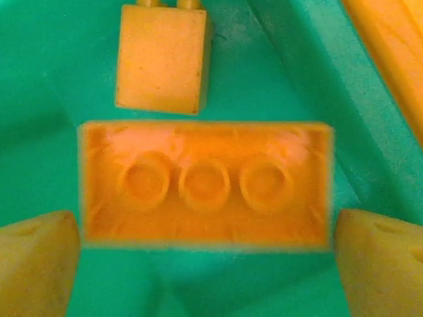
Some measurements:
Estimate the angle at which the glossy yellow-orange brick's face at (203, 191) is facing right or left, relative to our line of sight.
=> 0 degrees
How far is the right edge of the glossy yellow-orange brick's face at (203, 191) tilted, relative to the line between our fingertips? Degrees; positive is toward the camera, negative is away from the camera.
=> -1
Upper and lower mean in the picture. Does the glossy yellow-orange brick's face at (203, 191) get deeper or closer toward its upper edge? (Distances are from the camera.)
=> closer
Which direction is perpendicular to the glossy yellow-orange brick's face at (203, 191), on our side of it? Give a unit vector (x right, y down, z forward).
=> x=0.03, y=0.22, z=-0.98
